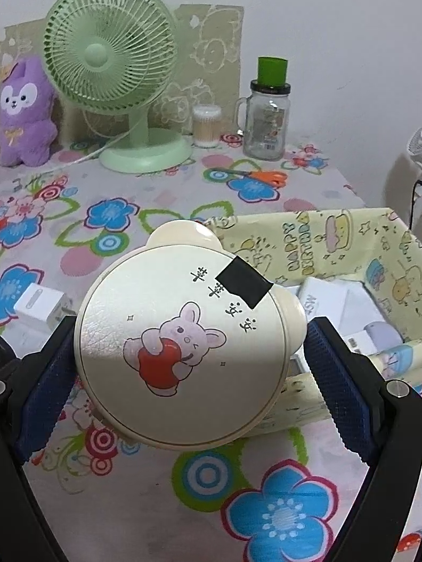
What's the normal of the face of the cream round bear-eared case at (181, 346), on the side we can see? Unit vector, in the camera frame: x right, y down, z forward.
[0.17, -0.33, -0.93]
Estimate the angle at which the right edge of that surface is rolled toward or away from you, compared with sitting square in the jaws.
away by 7 degrees
